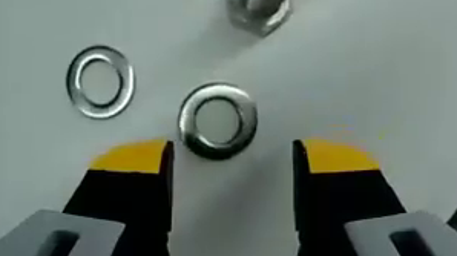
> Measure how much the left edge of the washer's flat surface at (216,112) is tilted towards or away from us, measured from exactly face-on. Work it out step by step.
Normal (right, down, forward): (0.06, 0.10, -0.99)
Result: towards by 1°
